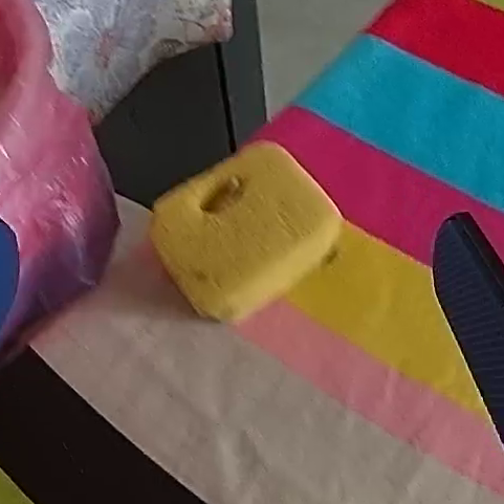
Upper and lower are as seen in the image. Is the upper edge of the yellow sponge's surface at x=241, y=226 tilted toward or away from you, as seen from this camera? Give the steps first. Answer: Normal (right, down, forward): (-0.12, -0.41, -0.90)
Result: away
